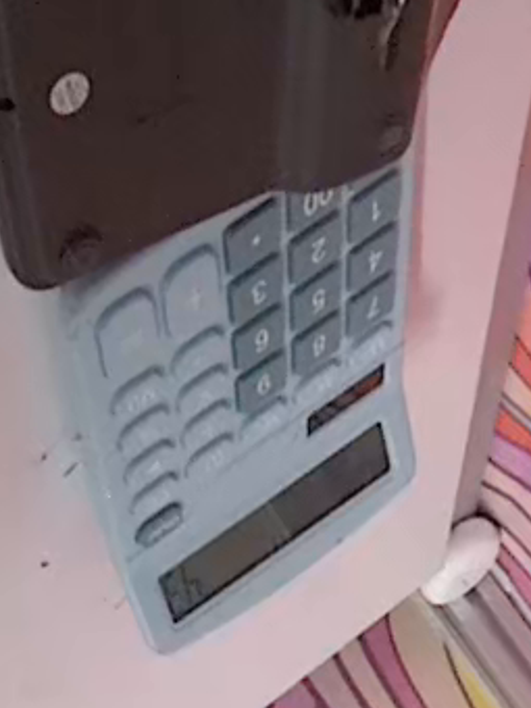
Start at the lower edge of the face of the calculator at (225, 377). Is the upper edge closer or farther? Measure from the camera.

closer

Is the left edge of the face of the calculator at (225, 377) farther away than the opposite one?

no

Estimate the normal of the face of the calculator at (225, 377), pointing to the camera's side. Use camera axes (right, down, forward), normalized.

(0.56, 0.59, -0.58)

